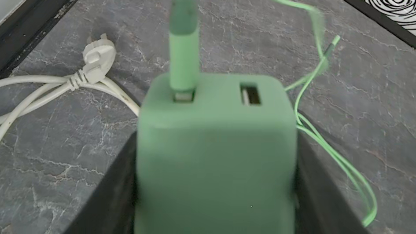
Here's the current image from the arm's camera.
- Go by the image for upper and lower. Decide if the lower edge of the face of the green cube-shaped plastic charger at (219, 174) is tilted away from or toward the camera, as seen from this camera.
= Away.
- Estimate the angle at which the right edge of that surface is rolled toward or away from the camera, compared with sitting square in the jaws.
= 0 degrees.
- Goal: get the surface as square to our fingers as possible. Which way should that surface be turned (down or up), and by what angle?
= Turn it down by 21 degrees.
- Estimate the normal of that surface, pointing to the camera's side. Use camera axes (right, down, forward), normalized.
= (-0.02, 0.50, -0.87)
